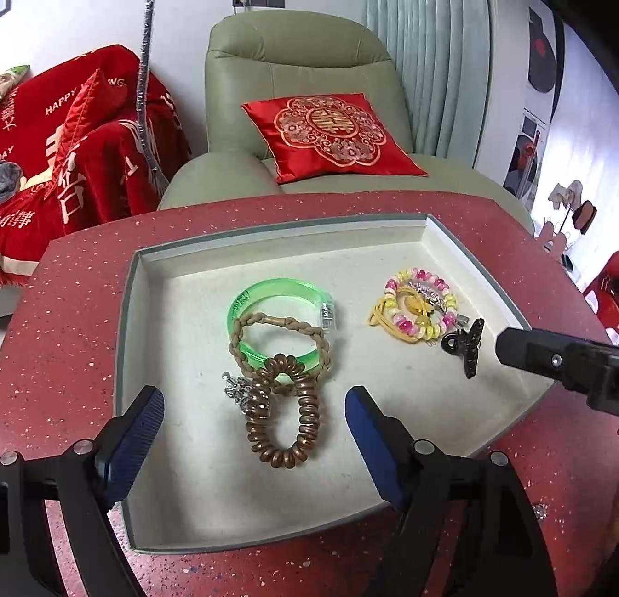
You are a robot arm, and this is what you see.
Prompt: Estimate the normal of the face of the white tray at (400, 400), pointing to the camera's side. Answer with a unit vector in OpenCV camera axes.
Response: x=0.10, y=-0.69, z=-0.72

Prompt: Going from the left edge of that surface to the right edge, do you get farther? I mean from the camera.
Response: Yes

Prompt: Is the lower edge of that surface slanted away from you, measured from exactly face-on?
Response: No

